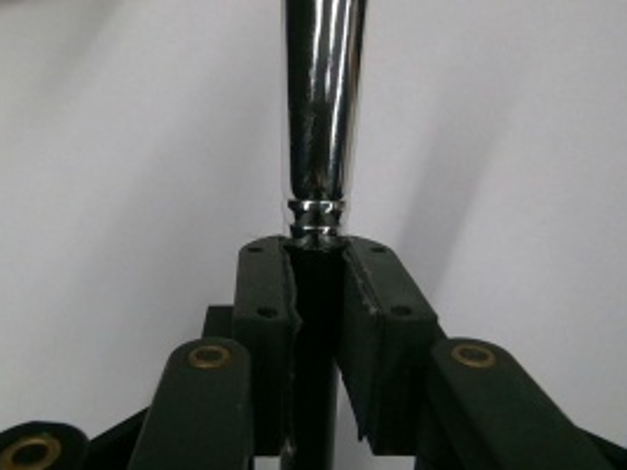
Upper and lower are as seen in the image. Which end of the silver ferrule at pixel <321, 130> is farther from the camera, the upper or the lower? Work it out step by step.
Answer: Ends: lower <313, 244>; upper <329, 0>
Axis, upper to lower (right, down, forward): (-0.06, 0.91, 0.40)
Result: Lower
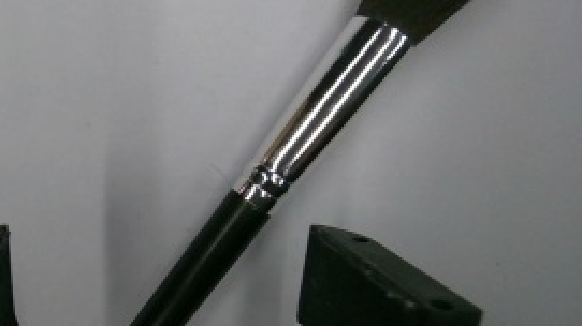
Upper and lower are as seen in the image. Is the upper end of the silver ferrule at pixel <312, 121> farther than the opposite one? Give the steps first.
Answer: Ends: upper <387, 23>; lower <250, 202>
Axis, lower to upper (right, down, forward): (0.59, -0.81, 0.07)
Result: Yes
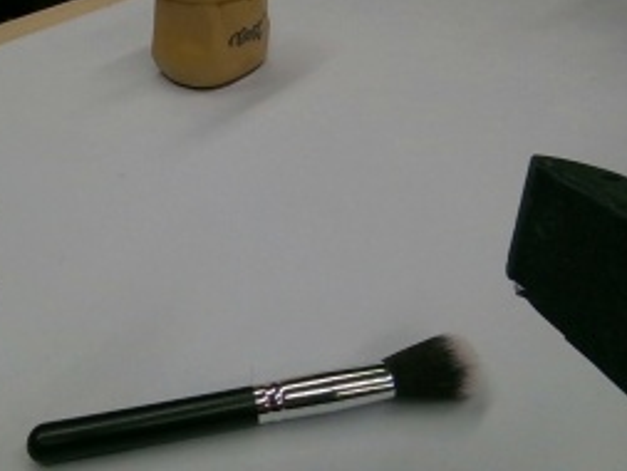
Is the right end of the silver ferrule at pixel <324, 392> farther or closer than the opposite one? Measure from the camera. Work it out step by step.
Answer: Ends: right <393, 379>; left <256, 404>
Axis, left to right (right, down, forward): (0.96, -0.16, 0.25)
Result: Farther
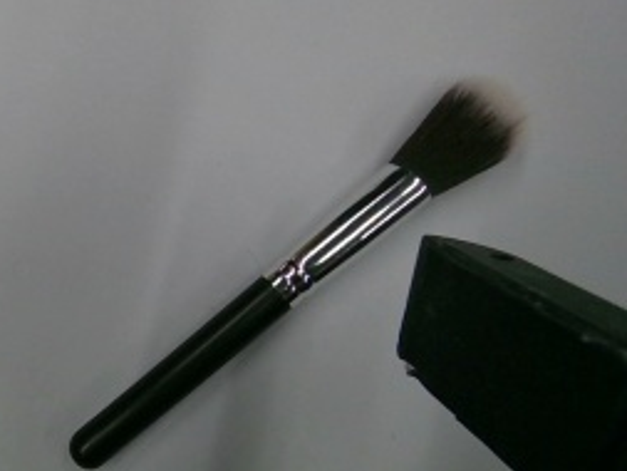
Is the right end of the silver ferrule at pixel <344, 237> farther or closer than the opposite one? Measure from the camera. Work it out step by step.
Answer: Ends: right <416, 176>; left <279, 293>
Axis, left to right (right, down, forward): (0.71, -0.65, 0.26)
Result: Farther
